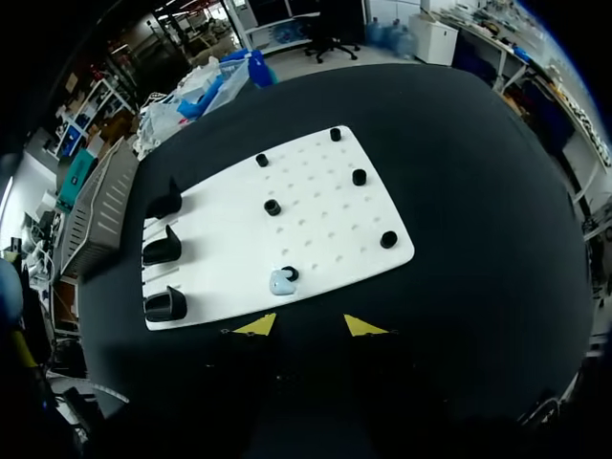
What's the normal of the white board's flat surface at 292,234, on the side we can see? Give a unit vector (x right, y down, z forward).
[-0.20, -0.33, -0.92]
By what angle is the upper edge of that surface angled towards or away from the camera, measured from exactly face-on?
19 degrees away from the camera
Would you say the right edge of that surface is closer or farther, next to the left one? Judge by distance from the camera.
closer
